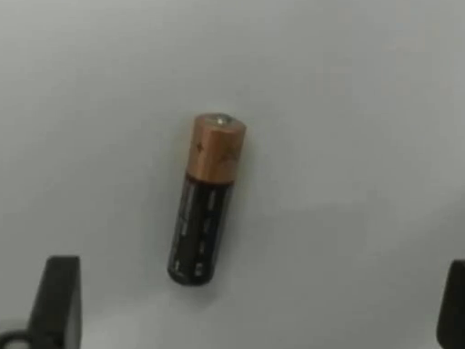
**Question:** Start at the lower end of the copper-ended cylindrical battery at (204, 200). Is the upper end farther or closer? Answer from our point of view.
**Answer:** closer

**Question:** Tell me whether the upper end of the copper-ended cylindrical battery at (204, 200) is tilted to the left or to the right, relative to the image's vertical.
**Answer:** to the right

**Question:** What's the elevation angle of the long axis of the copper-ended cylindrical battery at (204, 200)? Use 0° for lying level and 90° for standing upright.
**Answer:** 0°

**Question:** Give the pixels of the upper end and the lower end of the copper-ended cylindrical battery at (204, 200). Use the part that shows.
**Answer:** (221, 113) and (187, 285)

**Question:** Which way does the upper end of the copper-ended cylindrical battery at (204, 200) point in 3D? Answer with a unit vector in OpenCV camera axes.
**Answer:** [0.19, -0.92, -0.34]

